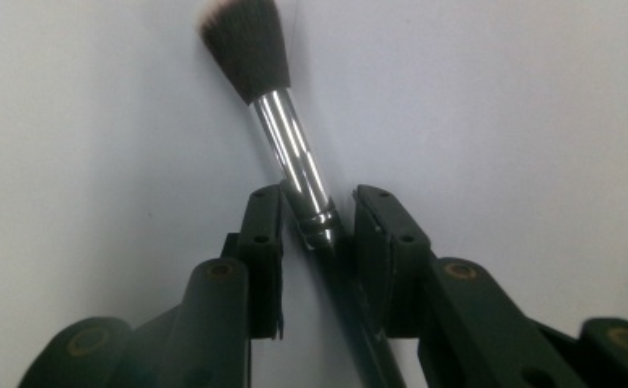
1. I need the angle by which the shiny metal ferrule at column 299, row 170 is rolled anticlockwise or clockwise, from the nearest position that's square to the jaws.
anticlockwise by 21°
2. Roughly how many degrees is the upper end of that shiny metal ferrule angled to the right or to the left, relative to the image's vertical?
left by 20°
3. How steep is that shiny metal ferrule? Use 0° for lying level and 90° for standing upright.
1°
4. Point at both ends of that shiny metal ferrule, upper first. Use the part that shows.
column 271, row 92 and column 326, row 246
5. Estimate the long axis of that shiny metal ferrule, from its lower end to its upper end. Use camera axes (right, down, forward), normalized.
x=-0.34, y=-0.94, z=-0.03
